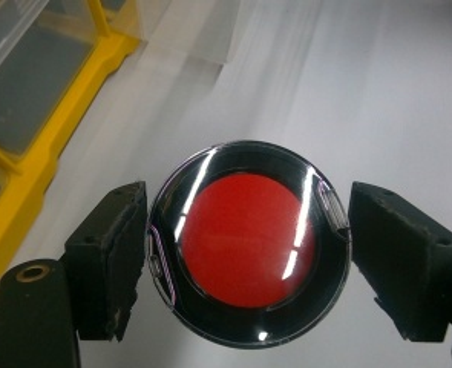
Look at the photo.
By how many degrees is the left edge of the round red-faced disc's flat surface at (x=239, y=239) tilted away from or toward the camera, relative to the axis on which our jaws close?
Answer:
Toward by 2 deg
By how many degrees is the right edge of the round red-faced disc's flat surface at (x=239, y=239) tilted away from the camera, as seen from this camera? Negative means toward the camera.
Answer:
5
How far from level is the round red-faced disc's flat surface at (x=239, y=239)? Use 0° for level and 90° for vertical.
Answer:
5 deg
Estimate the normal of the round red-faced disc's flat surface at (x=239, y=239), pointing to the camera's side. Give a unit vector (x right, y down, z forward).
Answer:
[0.05, -0.30, -0.95]
